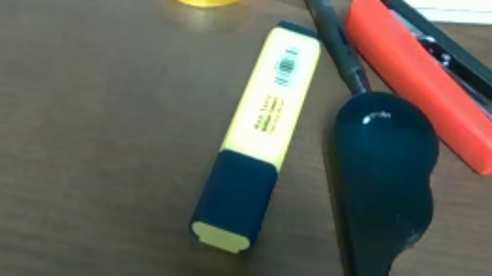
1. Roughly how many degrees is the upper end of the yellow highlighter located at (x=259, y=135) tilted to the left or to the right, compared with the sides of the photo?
20 degrees right
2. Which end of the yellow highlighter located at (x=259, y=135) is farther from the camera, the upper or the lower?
upper
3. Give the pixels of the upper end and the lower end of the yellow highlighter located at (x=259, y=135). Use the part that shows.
(x=298, y=26) and (x=219, y=247)
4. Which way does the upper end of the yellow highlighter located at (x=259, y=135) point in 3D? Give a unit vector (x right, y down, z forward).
(0.28, -0.76, 0.58)
